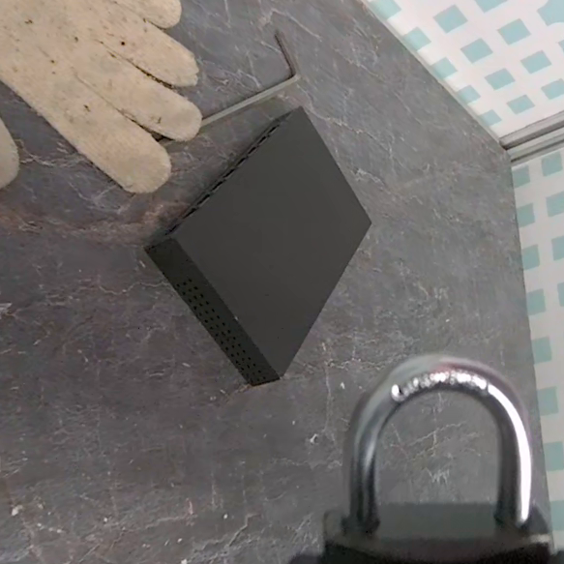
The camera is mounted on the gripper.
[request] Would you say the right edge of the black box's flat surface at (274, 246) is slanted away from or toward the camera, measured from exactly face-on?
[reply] Away from the camera.
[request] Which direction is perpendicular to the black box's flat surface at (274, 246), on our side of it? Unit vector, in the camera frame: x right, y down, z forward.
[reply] (0.70, -0.24, -0.68)
